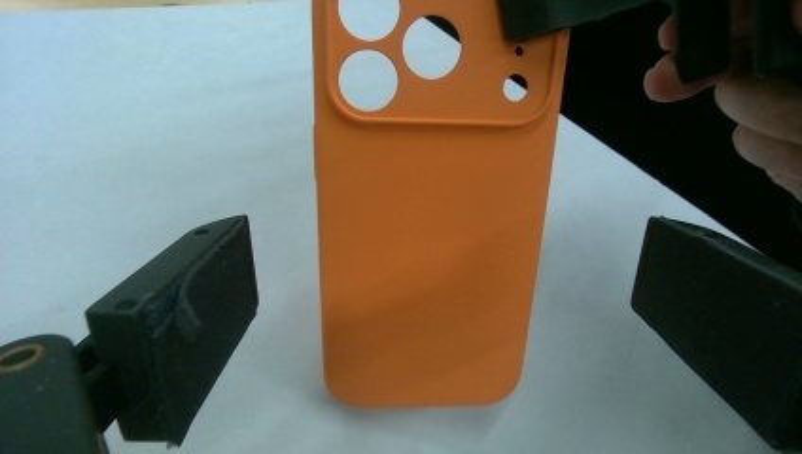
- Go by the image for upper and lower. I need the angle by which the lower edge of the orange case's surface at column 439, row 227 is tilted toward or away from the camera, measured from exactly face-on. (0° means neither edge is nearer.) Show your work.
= Normal (right, down, forward): [0.08, 0.31, -0.95]
Result: away from the camera by 18°
